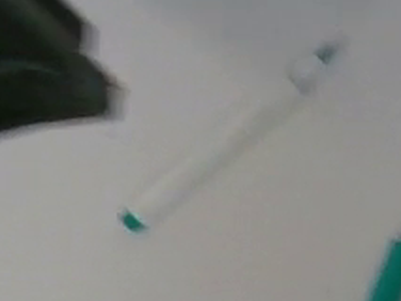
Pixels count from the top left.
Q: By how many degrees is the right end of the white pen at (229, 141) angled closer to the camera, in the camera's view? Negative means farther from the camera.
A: 7
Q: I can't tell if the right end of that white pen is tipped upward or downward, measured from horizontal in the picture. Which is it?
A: Upward
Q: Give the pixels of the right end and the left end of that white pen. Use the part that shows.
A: (345, 47) and (124, 225)
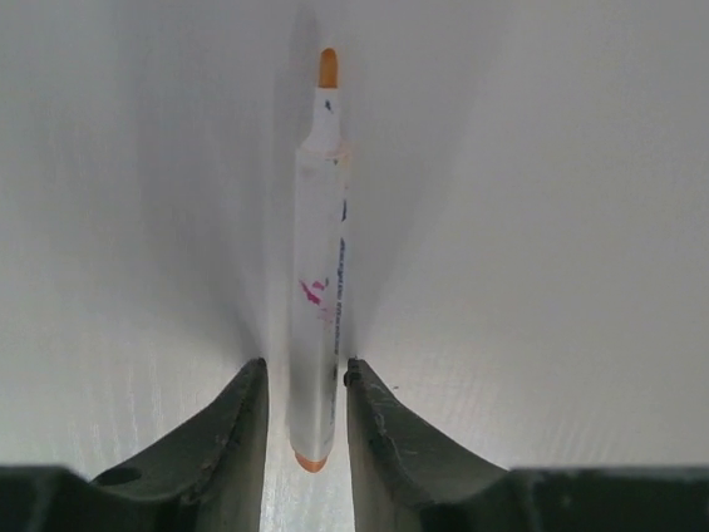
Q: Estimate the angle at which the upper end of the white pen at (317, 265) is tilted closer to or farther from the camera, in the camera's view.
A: 25° closer to the camera
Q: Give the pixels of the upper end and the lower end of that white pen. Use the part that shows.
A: (326, 48) and (308, 472)
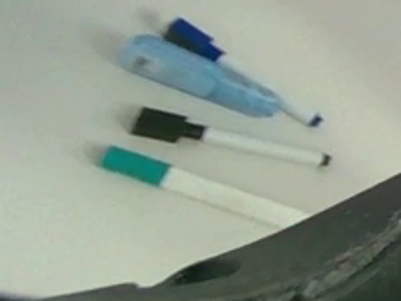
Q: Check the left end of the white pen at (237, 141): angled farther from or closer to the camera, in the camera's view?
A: Closer to the camera
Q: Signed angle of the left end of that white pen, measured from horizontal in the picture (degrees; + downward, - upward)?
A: -12
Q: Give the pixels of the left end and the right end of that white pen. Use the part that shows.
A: (134, 118) and (330, 161)
